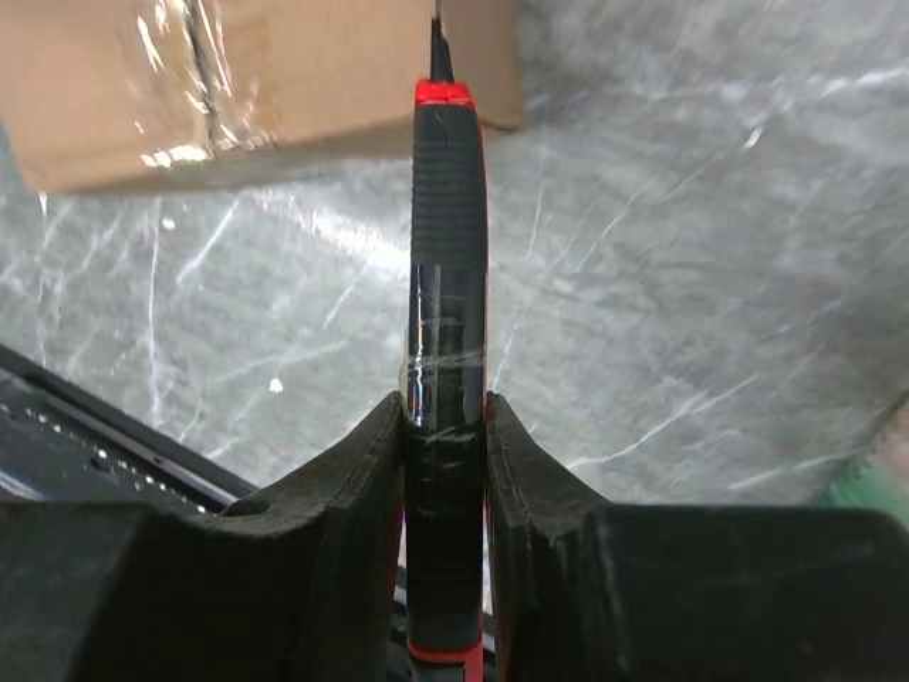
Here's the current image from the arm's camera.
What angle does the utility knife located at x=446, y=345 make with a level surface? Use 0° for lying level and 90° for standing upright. 18 degrees
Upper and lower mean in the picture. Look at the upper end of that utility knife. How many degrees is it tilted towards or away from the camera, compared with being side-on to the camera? 1 degree away
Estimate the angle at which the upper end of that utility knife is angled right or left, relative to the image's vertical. 1 degree right
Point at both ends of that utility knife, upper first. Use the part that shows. x=450, y=15 and x=442, y=681
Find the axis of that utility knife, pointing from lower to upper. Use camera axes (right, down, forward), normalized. (0.01, -1.00, 0.02)
